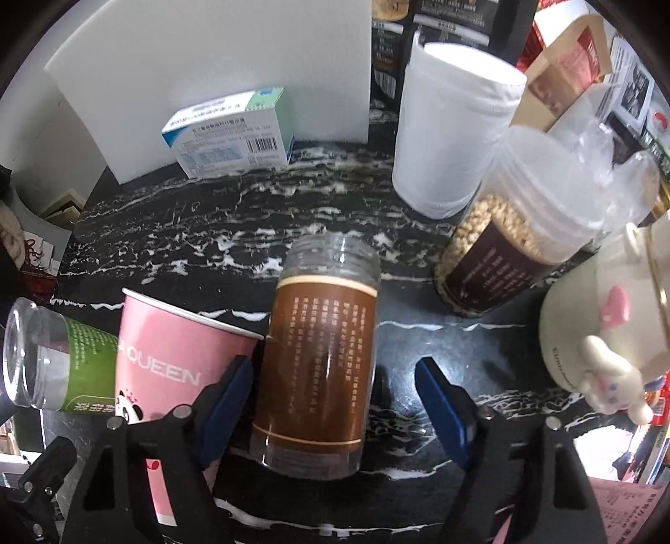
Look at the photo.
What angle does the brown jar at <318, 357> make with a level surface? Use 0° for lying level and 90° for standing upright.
2°
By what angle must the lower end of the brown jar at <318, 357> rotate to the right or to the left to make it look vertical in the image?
turn it right by 8°
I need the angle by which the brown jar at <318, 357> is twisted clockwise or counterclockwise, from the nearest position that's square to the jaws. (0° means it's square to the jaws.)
CW by 9°
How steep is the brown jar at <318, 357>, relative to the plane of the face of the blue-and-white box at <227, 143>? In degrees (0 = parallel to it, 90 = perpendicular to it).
83°
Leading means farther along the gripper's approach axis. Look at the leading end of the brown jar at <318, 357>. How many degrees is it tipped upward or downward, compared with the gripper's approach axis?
up by 57°
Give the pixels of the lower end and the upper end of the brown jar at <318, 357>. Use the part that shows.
<301, 479> and <336, 234>
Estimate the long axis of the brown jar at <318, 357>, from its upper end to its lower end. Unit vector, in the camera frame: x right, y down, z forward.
[-0.13, 0.92, -0.37]
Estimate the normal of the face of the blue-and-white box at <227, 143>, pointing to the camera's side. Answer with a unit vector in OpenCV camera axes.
[-0.04, 0.90, -0.44]
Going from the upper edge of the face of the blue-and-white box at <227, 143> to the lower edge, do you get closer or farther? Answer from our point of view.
farther
